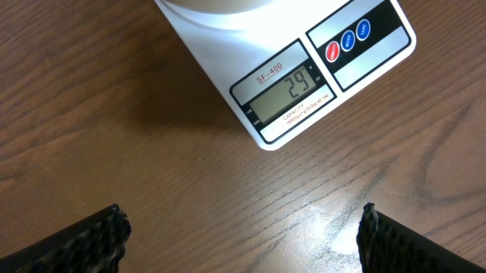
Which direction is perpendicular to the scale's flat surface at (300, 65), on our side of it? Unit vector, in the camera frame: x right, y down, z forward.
[0.03, 0.12, -0.99]
